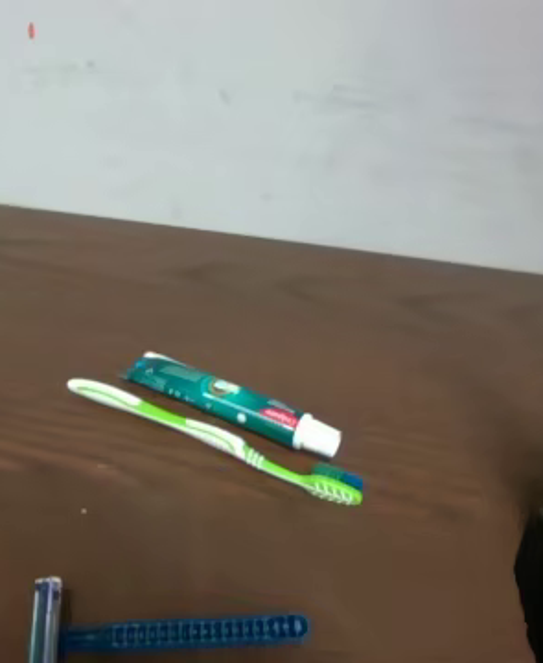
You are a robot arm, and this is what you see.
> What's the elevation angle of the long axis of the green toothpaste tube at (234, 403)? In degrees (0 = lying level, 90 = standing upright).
4 deg
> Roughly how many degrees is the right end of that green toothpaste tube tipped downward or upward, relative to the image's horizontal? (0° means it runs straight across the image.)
Down by 23 deg
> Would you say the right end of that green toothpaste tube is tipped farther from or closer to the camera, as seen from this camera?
Closer
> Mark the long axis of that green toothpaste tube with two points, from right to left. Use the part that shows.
(338, 446) and (132, 360)
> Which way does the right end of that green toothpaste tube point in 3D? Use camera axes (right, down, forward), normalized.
[0.88, 0.31, -0.35]
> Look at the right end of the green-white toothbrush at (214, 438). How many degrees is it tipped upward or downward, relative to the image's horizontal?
Down by 23 deg
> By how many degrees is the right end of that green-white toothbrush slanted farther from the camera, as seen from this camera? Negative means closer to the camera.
-16
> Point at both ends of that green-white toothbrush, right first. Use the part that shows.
(361, 501) and (71, 377)
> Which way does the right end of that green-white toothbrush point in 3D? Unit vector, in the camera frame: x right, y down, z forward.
[0.92, 0.33, -0.23]
